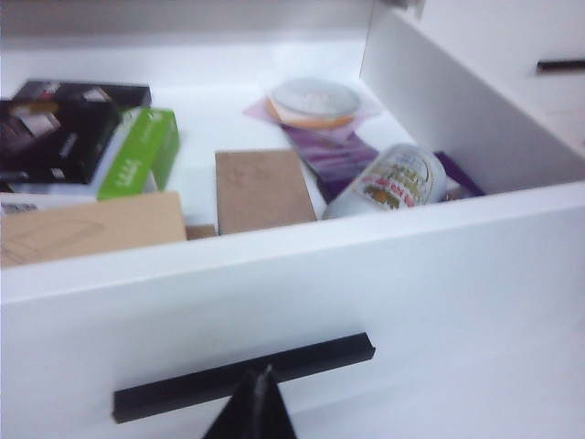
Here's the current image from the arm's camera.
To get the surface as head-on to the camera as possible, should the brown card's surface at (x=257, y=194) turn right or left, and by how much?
turn it left by 1°
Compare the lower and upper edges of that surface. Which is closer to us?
lower
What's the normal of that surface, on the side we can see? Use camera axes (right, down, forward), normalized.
(0.06, -0.72, -0.69)
